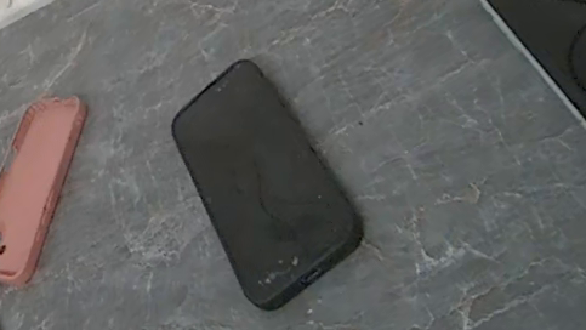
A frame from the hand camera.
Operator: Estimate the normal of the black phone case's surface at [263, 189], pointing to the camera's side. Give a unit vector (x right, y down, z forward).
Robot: [-0.54, -0.46, -0.70]
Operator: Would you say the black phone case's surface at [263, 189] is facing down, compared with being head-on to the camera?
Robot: No
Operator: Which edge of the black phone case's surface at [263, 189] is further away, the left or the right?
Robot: The left edge
